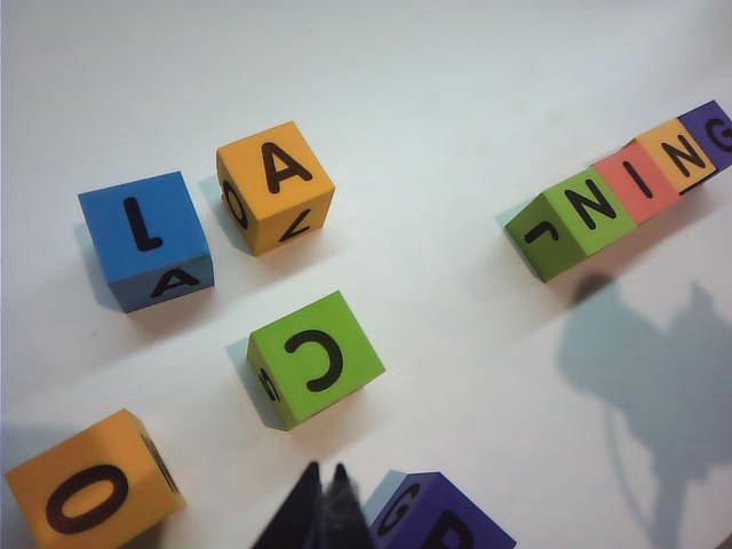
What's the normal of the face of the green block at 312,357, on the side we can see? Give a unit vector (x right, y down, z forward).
x=0.23, y=-0.35, z=-0.91
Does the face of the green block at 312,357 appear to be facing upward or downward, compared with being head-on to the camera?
Up
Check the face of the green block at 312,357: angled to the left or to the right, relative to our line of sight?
Right
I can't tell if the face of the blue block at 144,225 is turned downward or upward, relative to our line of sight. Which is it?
Up
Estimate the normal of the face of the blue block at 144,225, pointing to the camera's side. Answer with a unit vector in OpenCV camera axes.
x=0.24, y=-0.34, z=-0.91
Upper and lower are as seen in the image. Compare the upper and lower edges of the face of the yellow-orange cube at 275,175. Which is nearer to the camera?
Lower
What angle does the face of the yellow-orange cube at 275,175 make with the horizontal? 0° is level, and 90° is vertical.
0°
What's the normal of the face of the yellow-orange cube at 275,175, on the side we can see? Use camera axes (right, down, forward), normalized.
x=0.24, y=-0.36, z=-0.90
